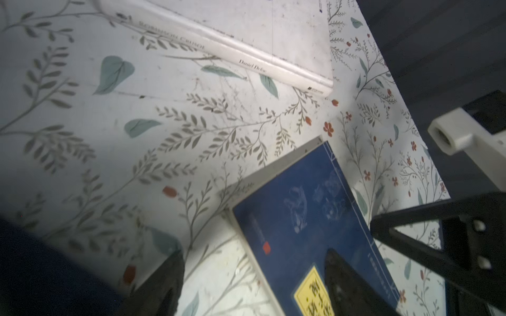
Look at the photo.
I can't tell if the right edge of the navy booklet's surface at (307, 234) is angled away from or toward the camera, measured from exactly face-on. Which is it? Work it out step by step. Normal (right, down, forward): [0.46, -0.21, -0.87]
Result: Away
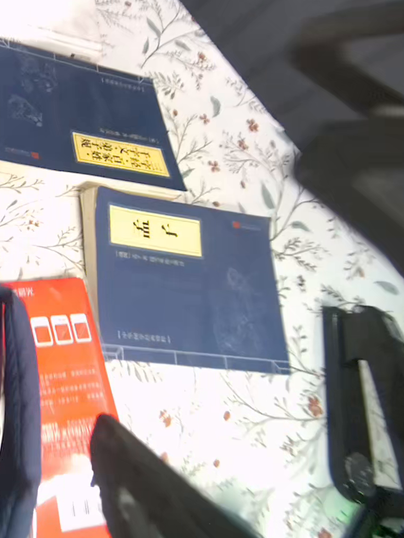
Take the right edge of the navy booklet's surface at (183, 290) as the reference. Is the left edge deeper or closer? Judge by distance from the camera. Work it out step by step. Normal (right, down, forward): [0.76, -0.17, -0.62]
Result: Closer
